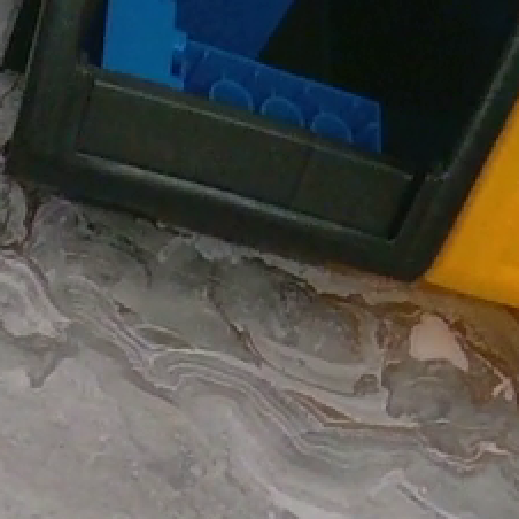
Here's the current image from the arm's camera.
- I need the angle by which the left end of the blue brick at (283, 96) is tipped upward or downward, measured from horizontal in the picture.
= 18 deg upward.
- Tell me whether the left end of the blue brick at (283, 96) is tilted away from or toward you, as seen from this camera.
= Toward me.
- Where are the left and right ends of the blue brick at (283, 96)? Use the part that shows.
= (180, 63) and (388, 130)
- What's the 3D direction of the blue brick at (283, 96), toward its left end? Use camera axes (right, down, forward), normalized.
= x=-0.88, y=-0.26, z=-0.39
